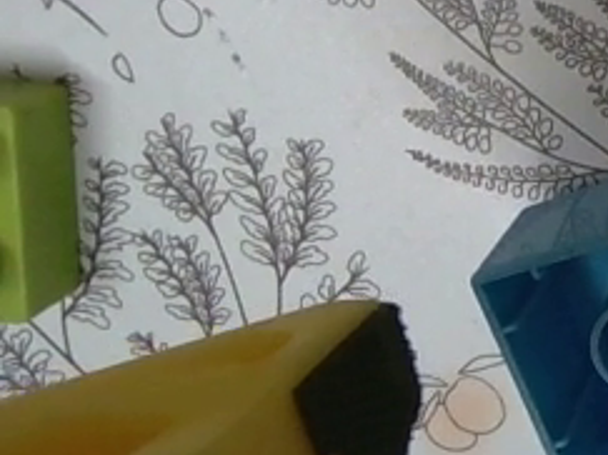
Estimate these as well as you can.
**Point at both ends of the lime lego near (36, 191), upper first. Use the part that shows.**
(28, 68) and (44, 317)

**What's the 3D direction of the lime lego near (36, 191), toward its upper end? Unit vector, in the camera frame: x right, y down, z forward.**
(-0.07, -0.92, -0.39)

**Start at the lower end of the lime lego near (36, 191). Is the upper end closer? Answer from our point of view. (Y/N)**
Y

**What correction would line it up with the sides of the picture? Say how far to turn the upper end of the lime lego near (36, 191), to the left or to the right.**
Turn it 4 degrees right

